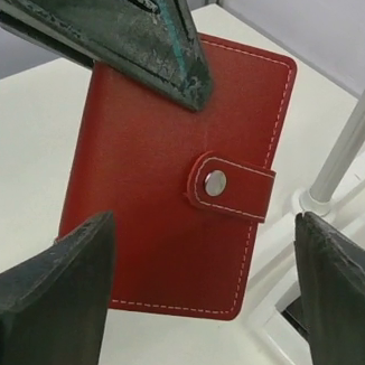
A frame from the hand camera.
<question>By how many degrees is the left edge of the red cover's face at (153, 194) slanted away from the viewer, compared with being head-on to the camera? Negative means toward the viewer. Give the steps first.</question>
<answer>Normal (right, down, forward): [0.14, 0.12, -0.98]
Result: -5</answer>
